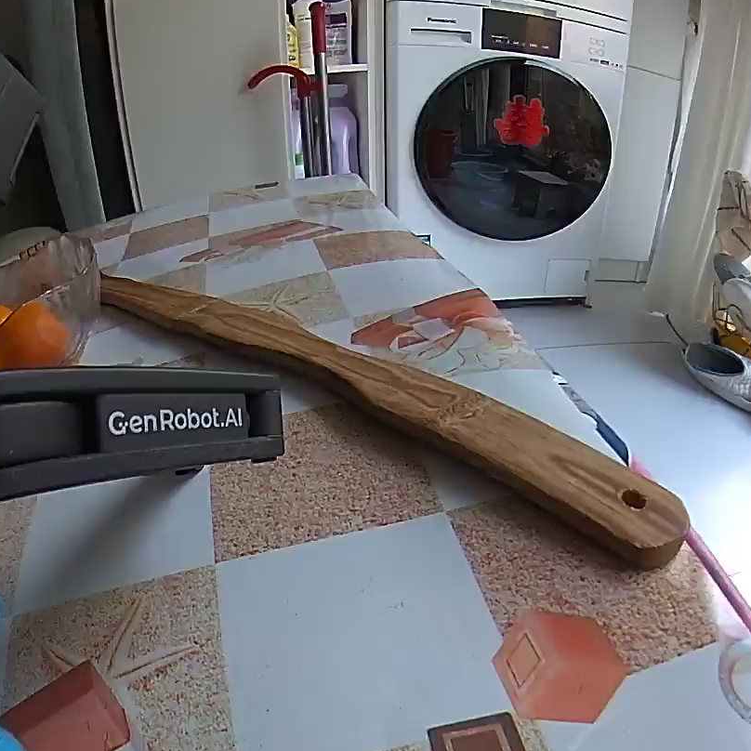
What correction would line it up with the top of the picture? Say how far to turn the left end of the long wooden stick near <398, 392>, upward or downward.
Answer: Turn it 24° down.
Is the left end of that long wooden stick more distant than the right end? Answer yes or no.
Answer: Yes.
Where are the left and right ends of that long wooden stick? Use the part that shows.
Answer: <100, 282> and <681, 543>
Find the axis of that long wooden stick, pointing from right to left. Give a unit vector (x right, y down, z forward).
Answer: (-0.74, -0.33, 0.59)
